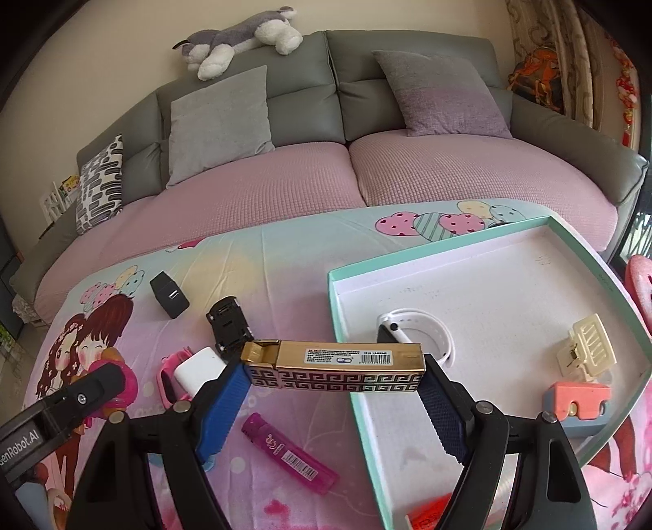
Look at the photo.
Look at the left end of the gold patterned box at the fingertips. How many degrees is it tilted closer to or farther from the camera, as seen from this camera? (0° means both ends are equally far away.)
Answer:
2 deg farther from the camera.
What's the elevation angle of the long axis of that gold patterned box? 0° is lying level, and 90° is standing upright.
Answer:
10 deg.
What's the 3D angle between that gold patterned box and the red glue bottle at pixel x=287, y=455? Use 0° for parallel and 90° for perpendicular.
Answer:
35 deg.
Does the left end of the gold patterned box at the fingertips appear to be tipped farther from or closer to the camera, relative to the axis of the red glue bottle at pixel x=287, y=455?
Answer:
Closer to the camera.
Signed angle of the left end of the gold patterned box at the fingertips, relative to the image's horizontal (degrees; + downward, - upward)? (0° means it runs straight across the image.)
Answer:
-3
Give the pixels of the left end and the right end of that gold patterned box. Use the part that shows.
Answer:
x=241, y=360 and x=424, y=369
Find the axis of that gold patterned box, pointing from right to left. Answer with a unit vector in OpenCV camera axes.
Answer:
(-1.00, -0.03, 0.08)
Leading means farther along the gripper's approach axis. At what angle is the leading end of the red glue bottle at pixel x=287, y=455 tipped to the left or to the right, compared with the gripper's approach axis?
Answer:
52 deg to the left.
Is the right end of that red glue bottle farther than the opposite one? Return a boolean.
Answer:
False
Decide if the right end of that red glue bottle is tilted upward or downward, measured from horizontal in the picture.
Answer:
Downward.
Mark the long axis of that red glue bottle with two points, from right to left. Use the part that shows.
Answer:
x=330, y=487 and x=246, y=418
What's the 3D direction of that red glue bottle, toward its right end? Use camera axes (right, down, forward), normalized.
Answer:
(0.77, 0.27, -0.58)
